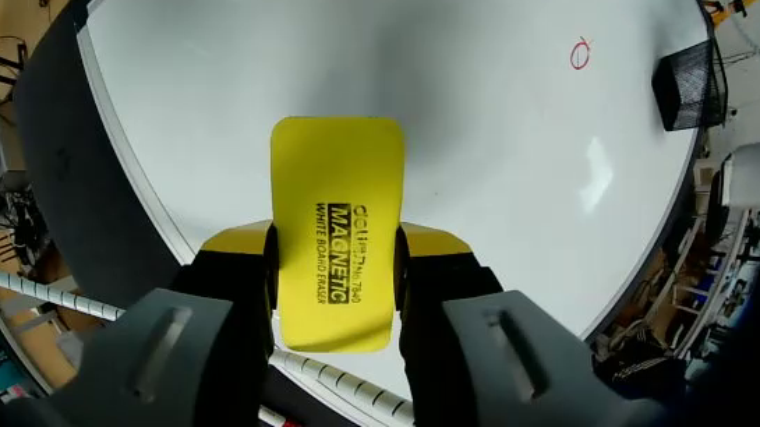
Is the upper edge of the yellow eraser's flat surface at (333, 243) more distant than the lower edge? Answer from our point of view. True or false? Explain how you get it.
Normal (right, down, forward): [0.13, 0.21, -0.97]
Result: false
